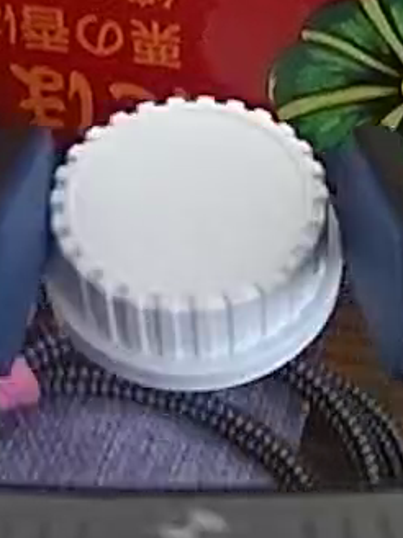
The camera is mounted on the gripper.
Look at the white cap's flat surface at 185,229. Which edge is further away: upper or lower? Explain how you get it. Normal (right, down, forward): x=-0.03, y=-0.58, z=-0.81
Result: the upper edge
